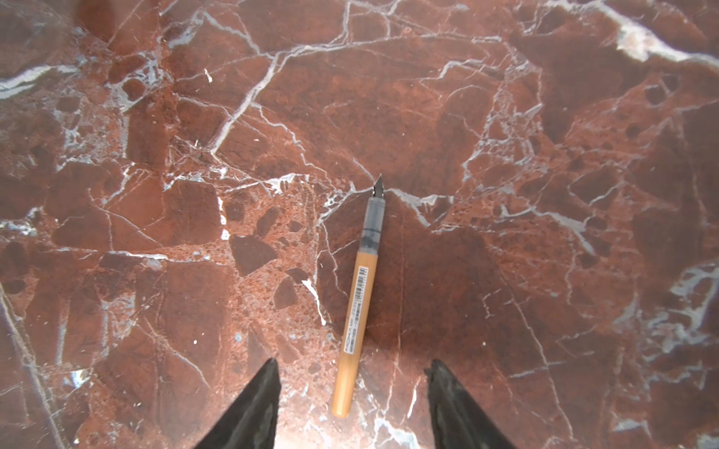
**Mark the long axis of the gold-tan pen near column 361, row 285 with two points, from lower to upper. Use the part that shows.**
column 338, row 417 and column 381, row 175

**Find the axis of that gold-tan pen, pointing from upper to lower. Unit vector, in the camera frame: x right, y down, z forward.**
[-0.19, 0.96, -0.19]

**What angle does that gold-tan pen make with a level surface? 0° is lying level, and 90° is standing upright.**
1 deg

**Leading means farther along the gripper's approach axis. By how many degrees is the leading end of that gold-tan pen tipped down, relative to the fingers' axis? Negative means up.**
-53

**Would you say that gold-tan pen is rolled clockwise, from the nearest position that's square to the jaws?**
Yes

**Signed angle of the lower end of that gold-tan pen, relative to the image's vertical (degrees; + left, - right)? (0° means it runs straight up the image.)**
10

